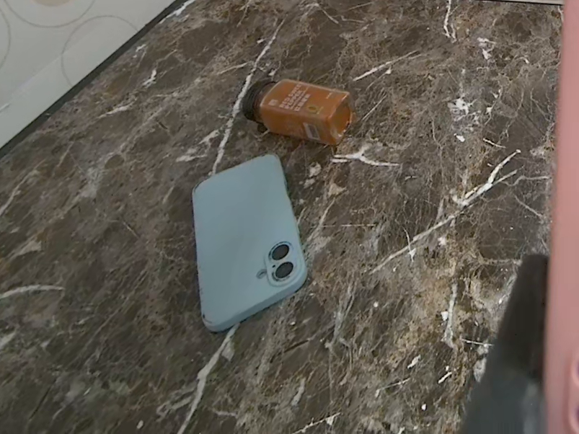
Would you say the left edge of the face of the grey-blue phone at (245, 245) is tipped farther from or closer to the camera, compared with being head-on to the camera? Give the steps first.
Normal (right, down, forward): x=-0.31, y=-0.57, z=-0.76
Result: farther from the camera
